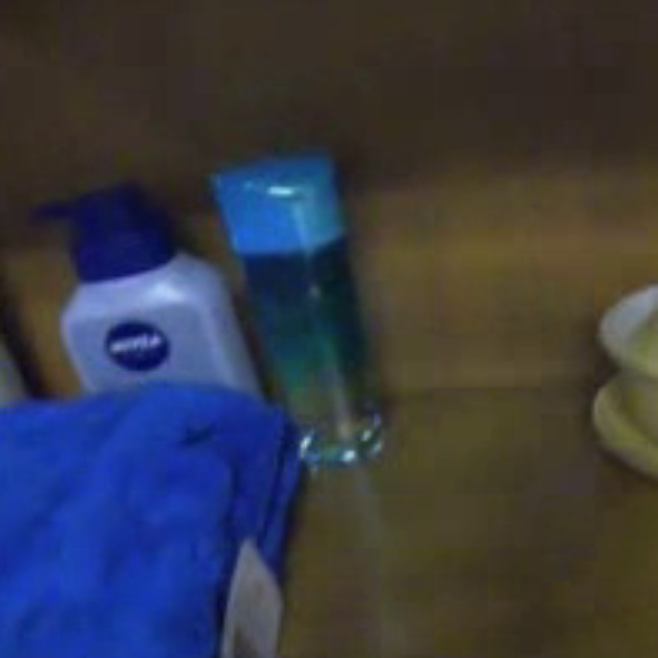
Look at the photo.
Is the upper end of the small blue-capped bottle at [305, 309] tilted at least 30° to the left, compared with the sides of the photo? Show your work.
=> Ends: upper [267, 158]; lower [346, 463]
Result: No.
